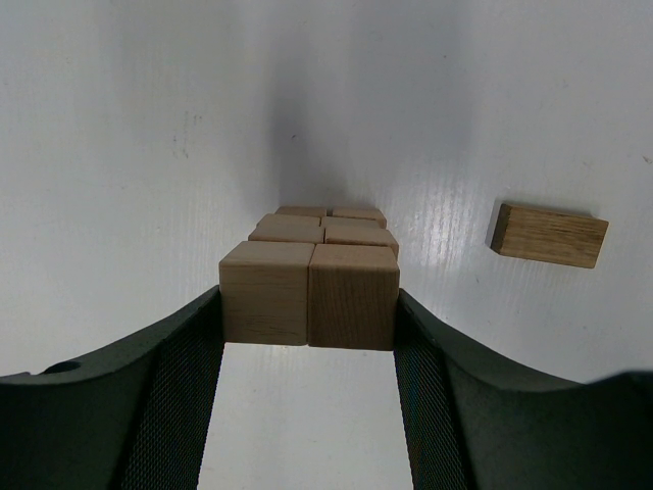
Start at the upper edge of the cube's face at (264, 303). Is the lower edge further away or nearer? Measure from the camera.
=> further away
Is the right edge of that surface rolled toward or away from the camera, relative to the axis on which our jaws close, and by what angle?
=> 0°
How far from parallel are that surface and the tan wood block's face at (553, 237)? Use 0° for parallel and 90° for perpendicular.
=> 5°
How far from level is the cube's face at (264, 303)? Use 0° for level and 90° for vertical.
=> 5°
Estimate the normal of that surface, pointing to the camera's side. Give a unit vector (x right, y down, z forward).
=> [-0.01, 0.16, -0.99]
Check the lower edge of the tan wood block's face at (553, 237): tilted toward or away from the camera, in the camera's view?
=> away
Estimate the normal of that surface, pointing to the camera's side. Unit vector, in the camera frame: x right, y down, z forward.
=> [-0.02, 0.25, -0.97]
